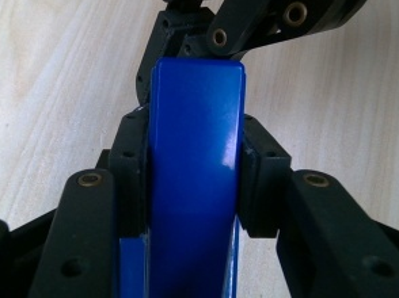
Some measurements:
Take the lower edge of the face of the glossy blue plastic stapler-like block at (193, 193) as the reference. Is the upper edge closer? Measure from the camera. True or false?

True

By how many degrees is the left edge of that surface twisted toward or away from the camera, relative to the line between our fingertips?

0°

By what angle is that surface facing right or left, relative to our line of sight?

Right by 5°

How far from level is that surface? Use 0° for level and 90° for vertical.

22°

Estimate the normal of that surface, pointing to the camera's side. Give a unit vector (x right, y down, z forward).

[0.11, 0.18, -0.98]

